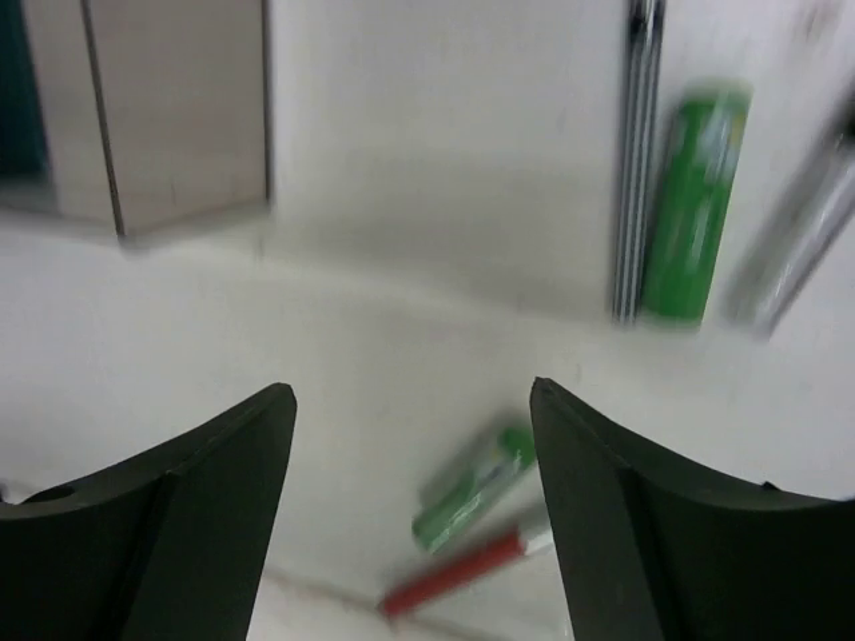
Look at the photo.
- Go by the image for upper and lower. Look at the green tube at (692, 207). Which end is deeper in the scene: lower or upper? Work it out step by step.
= Ends: upper (716, 82); lower (670, 319)
Axis, lower to upper (right, down, forward): x=-0.02, y=-0.91, z=-0.42
Result: Lower.
